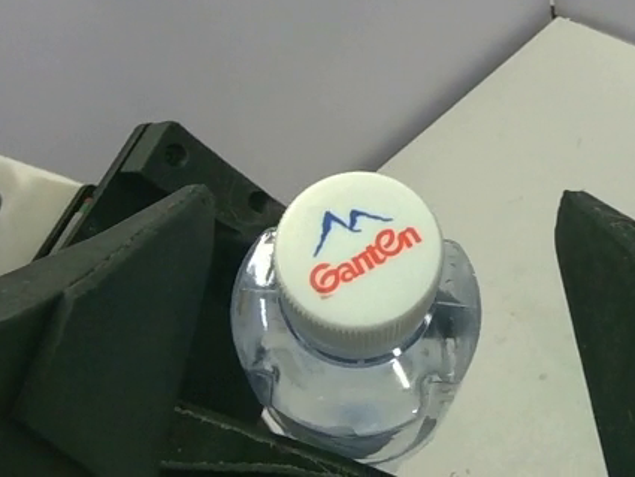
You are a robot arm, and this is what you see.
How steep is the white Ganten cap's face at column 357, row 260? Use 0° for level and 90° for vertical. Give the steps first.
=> Normal (right, down, forward): (-0.07, -0.31, -0.95)
Up: (-0.36, -0.56, -0.75)
Result: 25 deg
